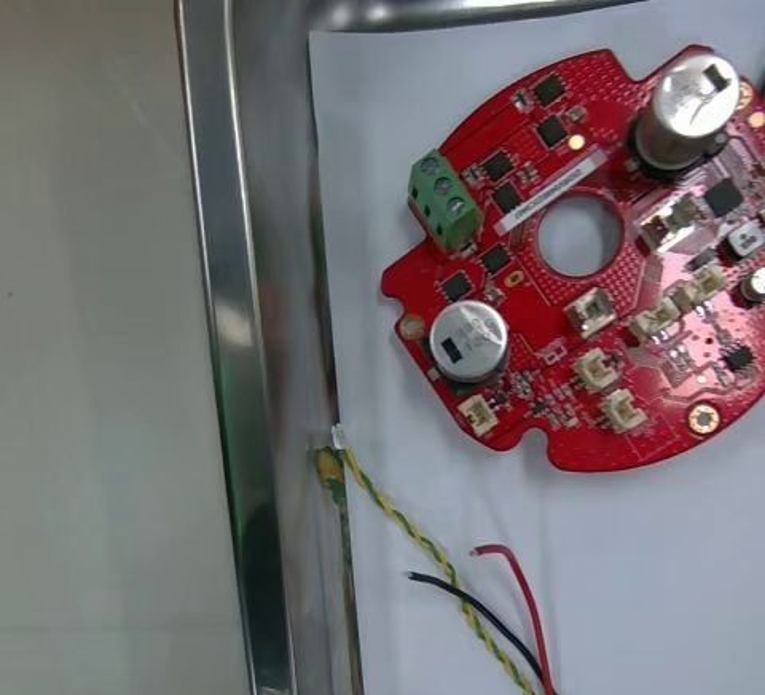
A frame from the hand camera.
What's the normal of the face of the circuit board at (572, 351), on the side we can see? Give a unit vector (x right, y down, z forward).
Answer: x=-0.14, y=-0.17, z=-0.97
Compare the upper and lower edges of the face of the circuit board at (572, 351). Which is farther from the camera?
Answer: upper
